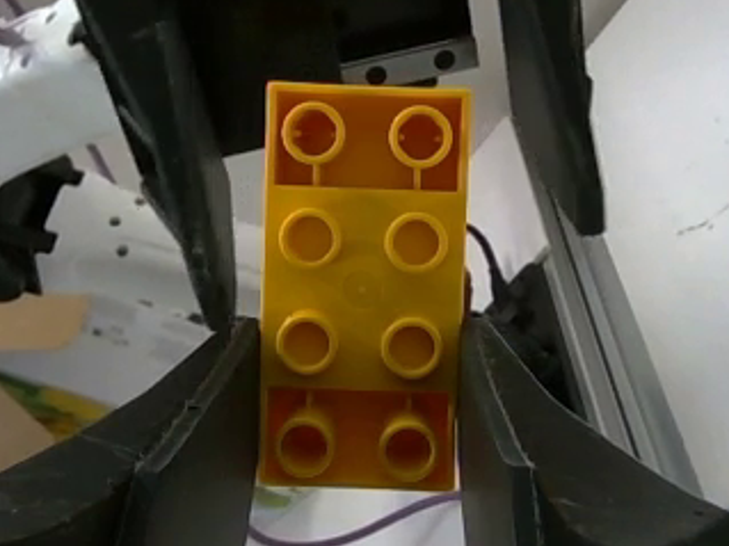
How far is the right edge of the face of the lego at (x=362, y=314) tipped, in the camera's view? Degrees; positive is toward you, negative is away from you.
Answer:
3
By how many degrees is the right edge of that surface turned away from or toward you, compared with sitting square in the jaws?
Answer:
0°
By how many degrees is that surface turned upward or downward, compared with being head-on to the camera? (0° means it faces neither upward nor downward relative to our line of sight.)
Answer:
7° down
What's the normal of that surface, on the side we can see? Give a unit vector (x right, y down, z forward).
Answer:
x=-0.05, y=0.08, z=-1.00
